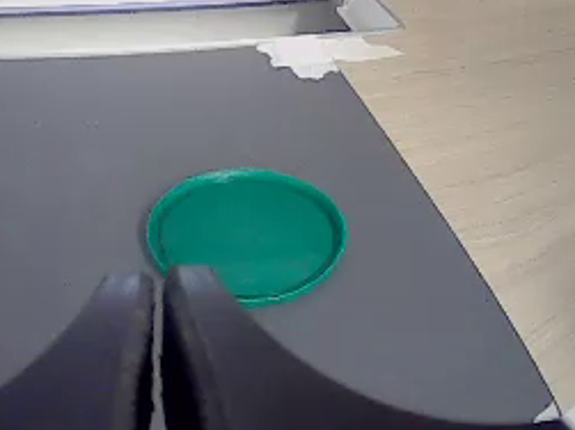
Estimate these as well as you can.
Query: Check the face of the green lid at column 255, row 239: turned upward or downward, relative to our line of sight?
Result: up
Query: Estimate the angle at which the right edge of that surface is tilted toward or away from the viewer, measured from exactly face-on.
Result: 8° away
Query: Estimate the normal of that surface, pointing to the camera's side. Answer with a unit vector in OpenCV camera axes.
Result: [0.13, -0.68, -0.72]
